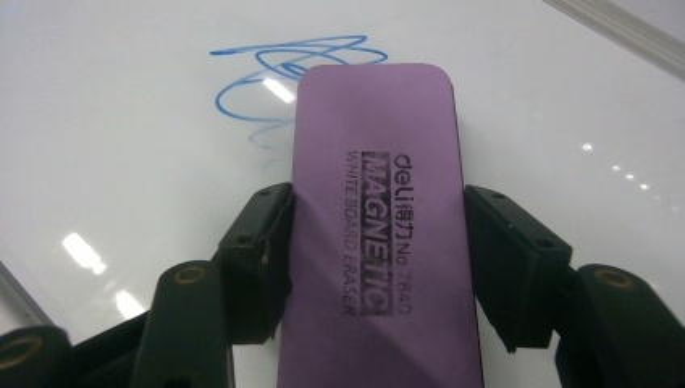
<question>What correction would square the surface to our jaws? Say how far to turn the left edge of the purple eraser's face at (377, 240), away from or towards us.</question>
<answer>Turn it towards us by 3 deg</answer>
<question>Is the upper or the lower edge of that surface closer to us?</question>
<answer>The lower edge</answer>
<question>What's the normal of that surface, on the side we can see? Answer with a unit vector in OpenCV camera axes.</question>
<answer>(-0.05, -0.29, -0.95)</answer>
